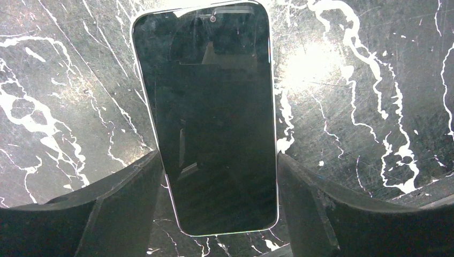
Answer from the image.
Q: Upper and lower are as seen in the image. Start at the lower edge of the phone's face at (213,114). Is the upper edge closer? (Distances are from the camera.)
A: Yep.
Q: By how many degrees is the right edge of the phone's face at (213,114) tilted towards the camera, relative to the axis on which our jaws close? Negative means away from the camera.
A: -1
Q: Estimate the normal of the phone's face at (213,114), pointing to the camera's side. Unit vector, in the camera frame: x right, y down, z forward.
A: (0.03, 0.33, -0.94)
